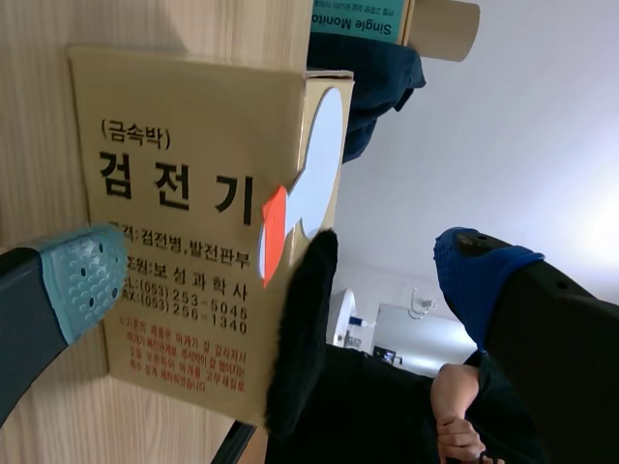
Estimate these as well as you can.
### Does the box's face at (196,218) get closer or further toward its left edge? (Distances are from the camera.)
Further

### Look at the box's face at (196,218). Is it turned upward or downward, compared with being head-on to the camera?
Down

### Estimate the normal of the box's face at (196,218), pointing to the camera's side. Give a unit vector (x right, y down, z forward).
[-0.28, 0.35, -0.89]

